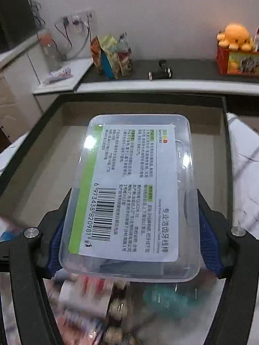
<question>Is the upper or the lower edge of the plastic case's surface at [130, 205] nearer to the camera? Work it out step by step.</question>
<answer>Normal (right, down, forward): [-0.07, -0.45, -0.89]
Result: Lower</answer>
